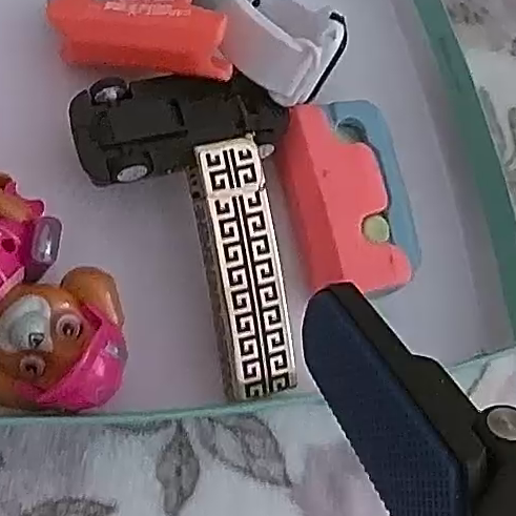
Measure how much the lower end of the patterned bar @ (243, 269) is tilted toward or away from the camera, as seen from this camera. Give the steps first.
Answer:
Ends: lower (261, 399); upper (219, 140)
Axis, upper to lower (right, down, forward): x=0.18, y=0.98, z=0.08
Result: 6° away from the camera
